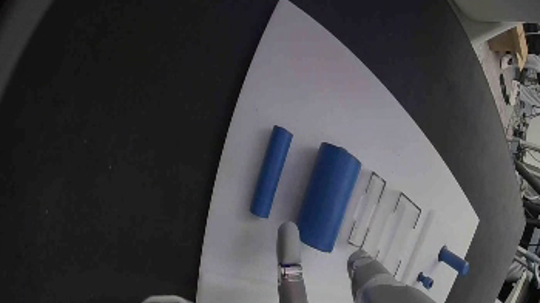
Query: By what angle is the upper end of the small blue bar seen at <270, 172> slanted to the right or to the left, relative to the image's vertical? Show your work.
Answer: Ends: upper <284, 129>; lower <258, 216>
Result: 17° right.
